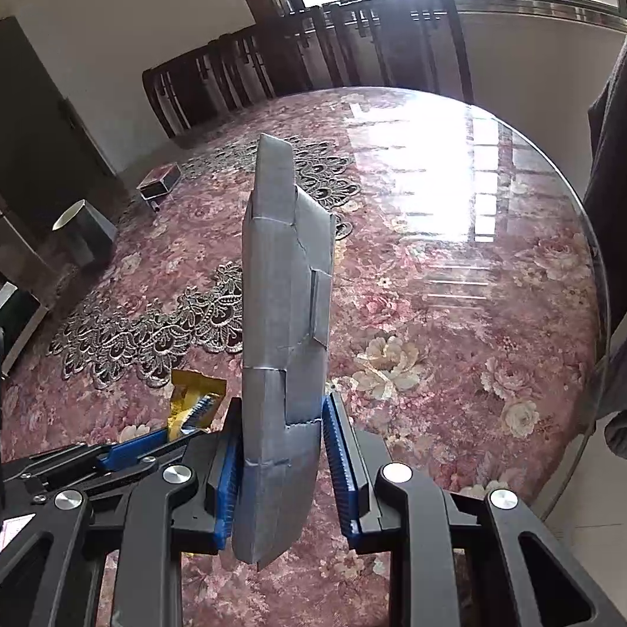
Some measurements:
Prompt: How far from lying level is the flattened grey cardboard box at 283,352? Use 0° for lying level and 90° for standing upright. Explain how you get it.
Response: Ends: upper 288,135; lower 277,568
Axis, lower to upper (right, down, forward): [0.03, -1.00, -0.06]
Up: [-0.27, -0.60, -0.75]
Result: 39°

